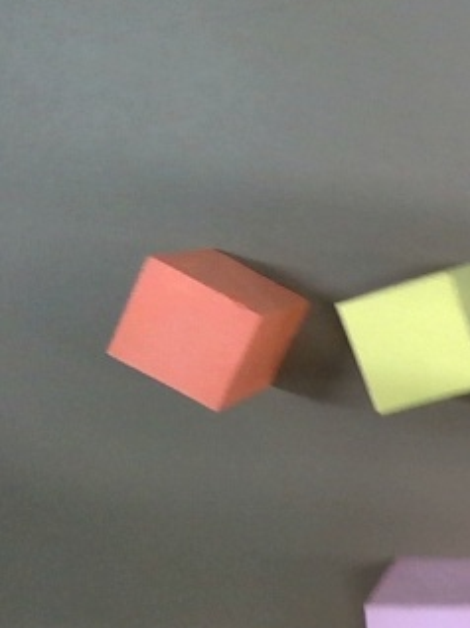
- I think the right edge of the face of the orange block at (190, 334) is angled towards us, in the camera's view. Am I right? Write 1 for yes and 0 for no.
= 1
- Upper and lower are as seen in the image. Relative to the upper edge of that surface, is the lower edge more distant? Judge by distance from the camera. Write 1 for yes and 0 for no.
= 1
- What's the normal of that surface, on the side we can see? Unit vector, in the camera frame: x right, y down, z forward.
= (-0.48, 0.16, -0.86)
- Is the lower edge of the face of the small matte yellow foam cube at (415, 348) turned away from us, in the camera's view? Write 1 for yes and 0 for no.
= 1
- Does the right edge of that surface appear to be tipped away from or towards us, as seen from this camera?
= Towards.
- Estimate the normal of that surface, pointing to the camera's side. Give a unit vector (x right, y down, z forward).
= (-0.47, 0.18, -0.87)
